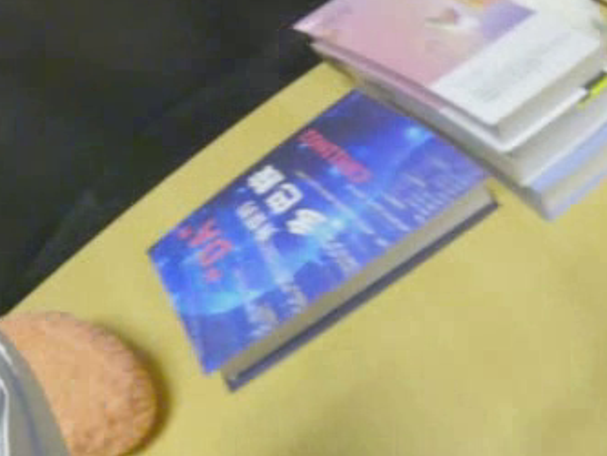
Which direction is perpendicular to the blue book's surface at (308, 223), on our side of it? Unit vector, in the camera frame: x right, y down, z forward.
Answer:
x=-0.45, y=-0.58, z=-0.68
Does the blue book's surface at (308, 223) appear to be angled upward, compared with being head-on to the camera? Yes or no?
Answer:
Yes
